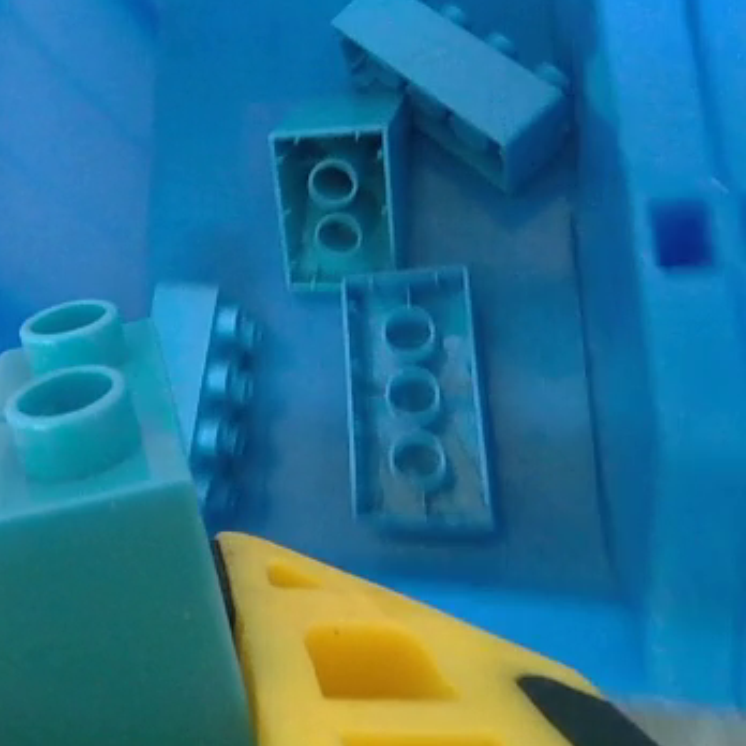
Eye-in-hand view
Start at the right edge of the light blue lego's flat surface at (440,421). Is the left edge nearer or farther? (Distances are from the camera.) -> farther
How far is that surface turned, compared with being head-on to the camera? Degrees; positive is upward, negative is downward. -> 8
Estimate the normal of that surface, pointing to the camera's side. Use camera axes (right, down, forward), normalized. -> (-0.24, -0.18, -0.95)
